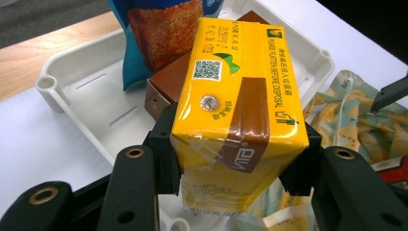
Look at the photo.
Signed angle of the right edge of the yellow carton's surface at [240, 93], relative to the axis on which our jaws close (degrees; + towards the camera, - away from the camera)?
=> -3
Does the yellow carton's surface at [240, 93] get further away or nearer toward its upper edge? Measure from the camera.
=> Further away.
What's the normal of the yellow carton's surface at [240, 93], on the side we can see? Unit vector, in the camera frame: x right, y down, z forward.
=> (0.06, -0.54, -0.84)
